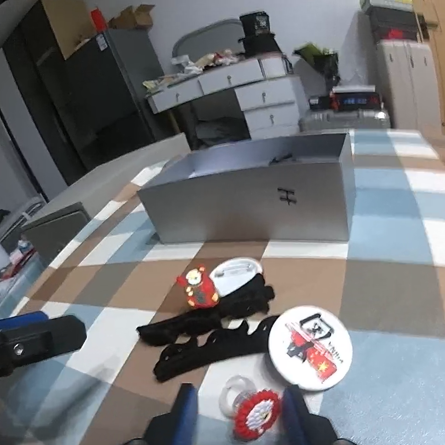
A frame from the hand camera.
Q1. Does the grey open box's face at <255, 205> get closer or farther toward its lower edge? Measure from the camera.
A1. farther

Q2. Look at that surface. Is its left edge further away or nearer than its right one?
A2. further away

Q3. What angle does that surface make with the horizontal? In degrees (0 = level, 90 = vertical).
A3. 89 degrees

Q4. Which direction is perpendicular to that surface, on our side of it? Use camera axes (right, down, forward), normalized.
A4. x=-0.42, y=0.52, z=-0.74

